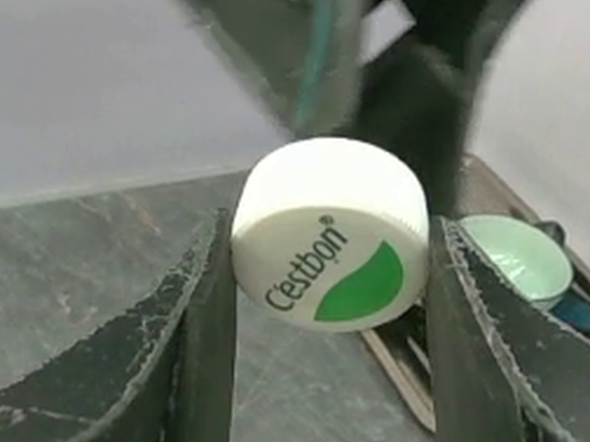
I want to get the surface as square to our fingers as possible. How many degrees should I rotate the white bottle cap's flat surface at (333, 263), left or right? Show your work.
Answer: Normal (right, down, forward): (-0.05, 0.68, -0.73)
Fingers: (0.03, -0.83, 0.56)
Result: turn it 1 degree right
